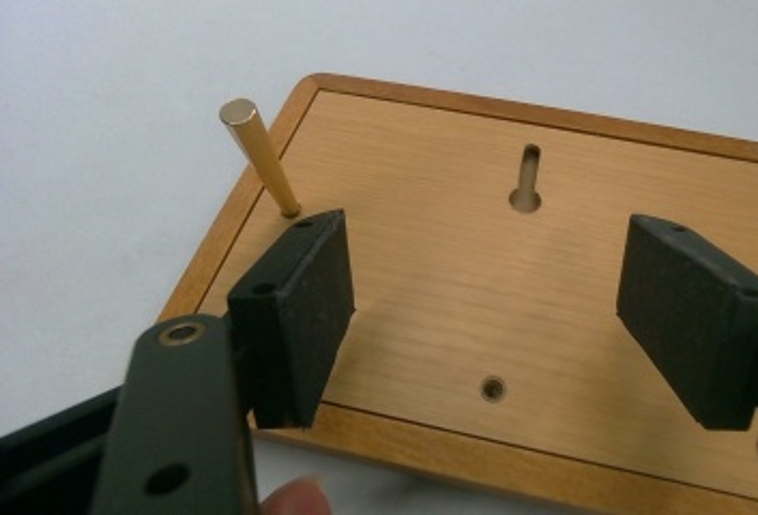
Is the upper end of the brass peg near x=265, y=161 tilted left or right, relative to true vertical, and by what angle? 3 deg left.
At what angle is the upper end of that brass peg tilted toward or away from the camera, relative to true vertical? 8 deg toward.
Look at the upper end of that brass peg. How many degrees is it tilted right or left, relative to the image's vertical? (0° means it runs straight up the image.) 28 deg left.
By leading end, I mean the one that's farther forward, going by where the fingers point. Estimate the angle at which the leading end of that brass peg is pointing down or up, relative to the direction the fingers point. 42 deg down.
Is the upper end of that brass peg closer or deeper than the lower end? Closer.
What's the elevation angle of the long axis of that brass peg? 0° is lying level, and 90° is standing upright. 82 deg.
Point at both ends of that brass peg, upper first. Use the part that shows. x=232, y=100 and x=295, y=217
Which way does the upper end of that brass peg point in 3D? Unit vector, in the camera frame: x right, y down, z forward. x=-0.10, y=-0.41, z=-0.91
